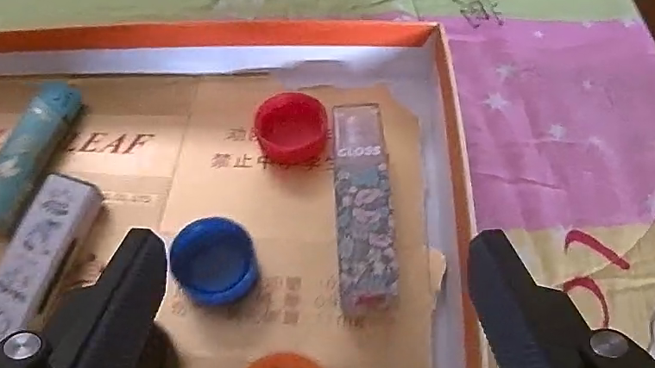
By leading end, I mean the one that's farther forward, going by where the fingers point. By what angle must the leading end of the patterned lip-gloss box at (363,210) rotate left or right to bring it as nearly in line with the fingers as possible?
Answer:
Turn it right by 1°.
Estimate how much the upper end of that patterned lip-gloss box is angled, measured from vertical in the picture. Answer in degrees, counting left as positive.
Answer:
4
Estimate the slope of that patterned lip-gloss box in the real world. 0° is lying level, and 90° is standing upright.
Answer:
1°.
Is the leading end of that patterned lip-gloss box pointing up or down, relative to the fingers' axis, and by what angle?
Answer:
Up by 33°.
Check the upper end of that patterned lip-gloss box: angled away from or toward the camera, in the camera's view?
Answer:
Away.
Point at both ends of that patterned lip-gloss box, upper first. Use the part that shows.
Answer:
(355,105) and (370,315)
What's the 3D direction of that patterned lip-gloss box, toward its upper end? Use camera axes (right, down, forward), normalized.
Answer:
x=-0.03, y=-0.84, z=0.54
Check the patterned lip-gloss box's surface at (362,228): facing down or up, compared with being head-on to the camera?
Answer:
Up.
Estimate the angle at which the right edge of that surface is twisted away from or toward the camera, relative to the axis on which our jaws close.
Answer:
Toward by 7°.
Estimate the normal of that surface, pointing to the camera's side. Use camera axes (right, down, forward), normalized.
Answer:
x=-0.10, y=-0.53, z=-0.84
